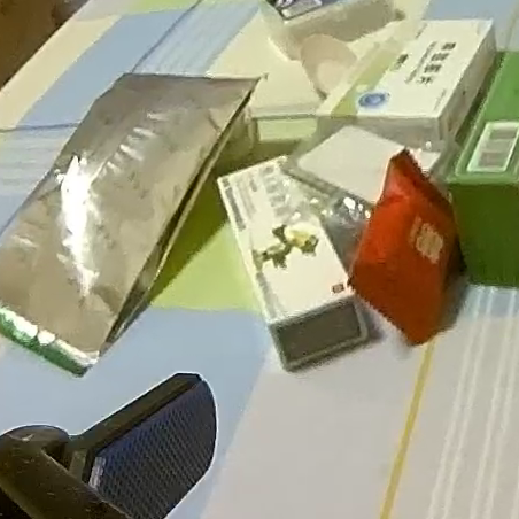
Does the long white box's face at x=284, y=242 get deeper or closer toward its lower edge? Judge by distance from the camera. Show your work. Normal (right, down, forward): [-0.28, -0.77, -0.58]
Result: Closer.
